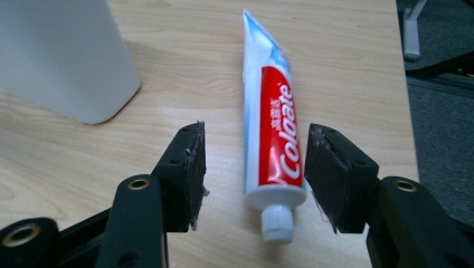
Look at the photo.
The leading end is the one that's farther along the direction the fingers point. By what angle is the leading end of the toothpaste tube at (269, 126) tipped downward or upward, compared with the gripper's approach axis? up by 38 degrees
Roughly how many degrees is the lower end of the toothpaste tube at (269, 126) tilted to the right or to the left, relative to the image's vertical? right by 6 degrees
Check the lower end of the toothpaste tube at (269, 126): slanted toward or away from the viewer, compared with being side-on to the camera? toward
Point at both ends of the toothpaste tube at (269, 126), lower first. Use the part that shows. (282, 243) and (256, 8)
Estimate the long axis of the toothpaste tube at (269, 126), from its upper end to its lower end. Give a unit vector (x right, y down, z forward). x=0.01, y=0.83, z=-0.56
